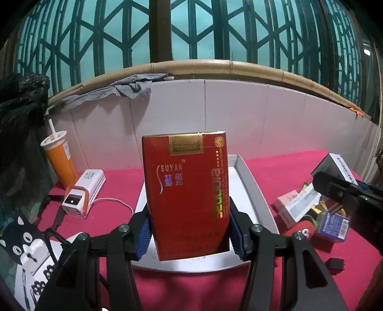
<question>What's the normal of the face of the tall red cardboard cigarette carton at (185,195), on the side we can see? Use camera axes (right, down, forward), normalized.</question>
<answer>[0.11, -0.04, -0.99]</answer>
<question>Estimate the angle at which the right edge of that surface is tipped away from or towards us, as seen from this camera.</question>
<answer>away by 4 degrees</answer>
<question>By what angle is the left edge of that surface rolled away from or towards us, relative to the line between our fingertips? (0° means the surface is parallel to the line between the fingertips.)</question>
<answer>towards by 5 degrees</answer>
